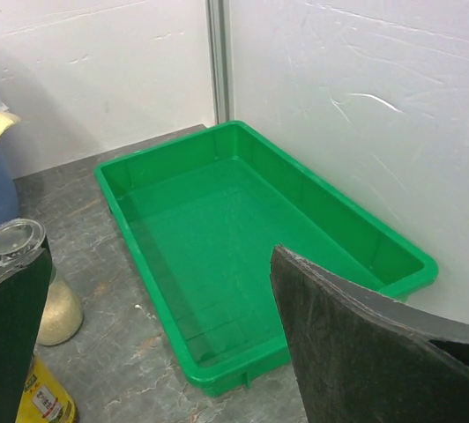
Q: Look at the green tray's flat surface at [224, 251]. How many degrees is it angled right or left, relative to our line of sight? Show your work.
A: Normal (right, down, forward): [-0.05, -0.76, -0.65]
Result: left by 5 degrees
